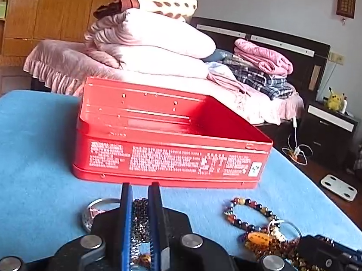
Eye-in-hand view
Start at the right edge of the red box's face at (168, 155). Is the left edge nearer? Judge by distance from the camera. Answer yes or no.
yes
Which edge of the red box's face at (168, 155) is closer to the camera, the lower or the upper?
upper
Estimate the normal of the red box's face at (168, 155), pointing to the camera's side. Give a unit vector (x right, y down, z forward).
(0.29, 0.42, -0.86)
